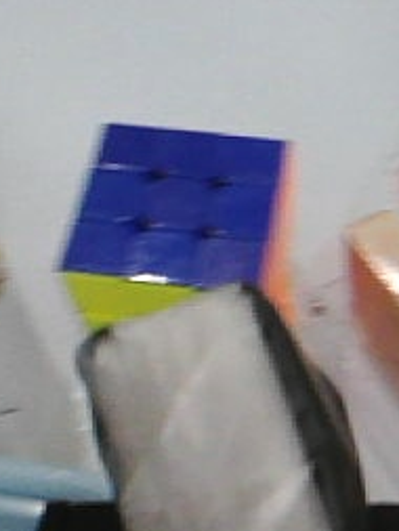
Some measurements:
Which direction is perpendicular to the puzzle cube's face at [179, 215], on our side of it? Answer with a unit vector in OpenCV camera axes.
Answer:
(-0.10, -0.58, -0.81)
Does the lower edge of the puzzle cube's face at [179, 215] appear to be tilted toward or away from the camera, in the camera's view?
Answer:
toward the camera
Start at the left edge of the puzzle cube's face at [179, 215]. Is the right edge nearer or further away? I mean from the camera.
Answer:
nearer
